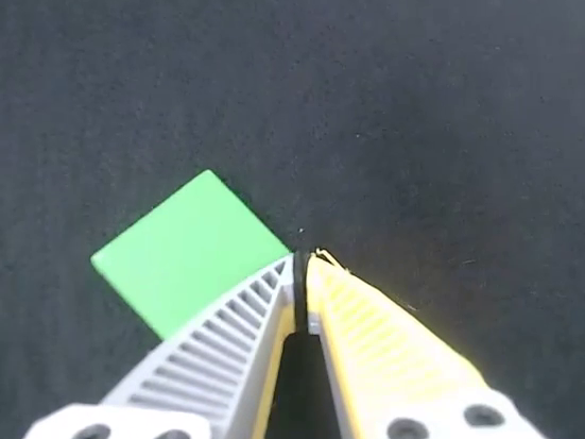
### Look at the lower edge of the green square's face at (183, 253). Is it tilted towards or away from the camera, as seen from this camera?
towards the camera

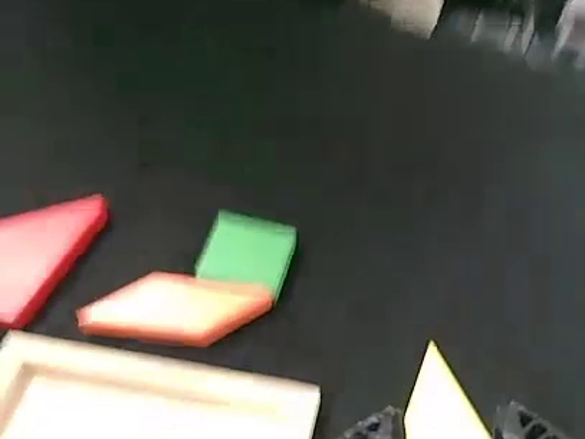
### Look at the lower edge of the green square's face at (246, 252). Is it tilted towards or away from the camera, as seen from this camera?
towards the camera

